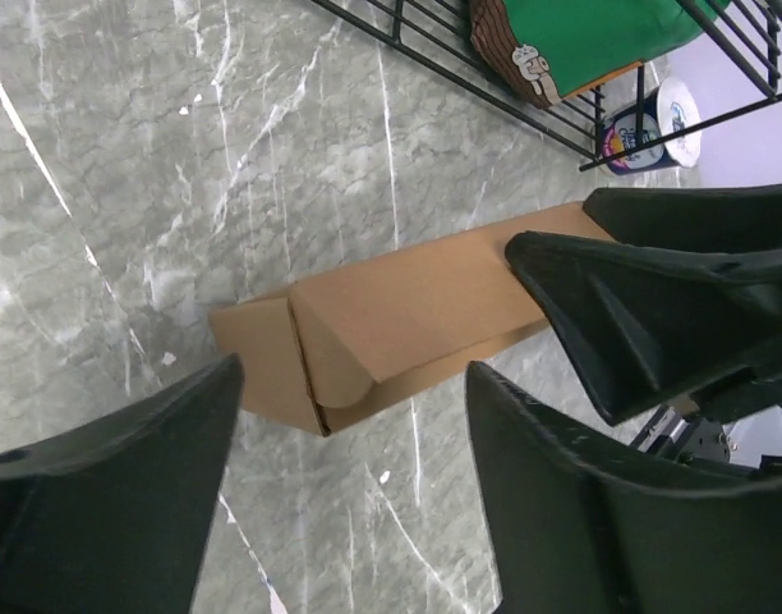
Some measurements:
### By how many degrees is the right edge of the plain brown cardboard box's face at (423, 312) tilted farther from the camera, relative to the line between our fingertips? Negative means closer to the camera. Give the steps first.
Normal (right, down, forward): (0.24, -0.65, -0.72)
Line between the fingertips: (1.00, 0.01, 0.03)
Result: 12

